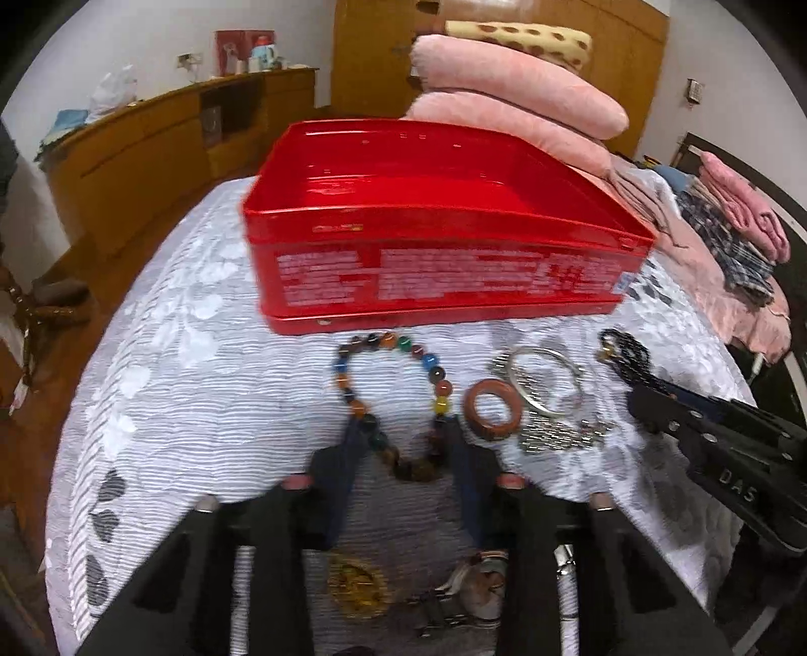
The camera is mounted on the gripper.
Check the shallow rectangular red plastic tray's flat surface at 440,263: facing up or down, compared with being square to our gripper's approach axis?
down
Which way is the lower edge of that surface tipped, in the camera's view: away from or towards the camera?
away
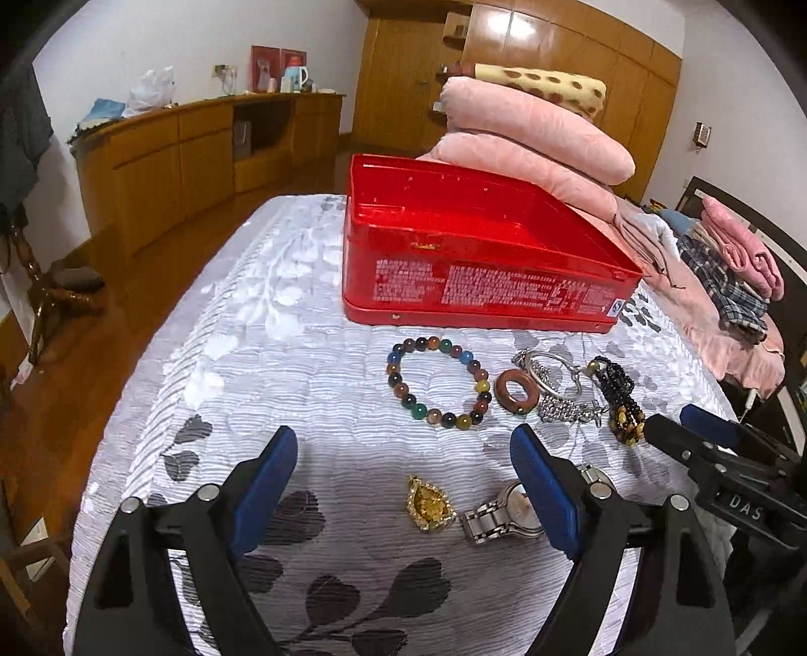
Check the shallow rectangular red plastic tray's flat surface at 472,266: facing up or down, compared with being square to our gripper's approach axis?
down
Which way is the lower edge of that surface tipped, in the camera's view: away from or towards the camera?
away
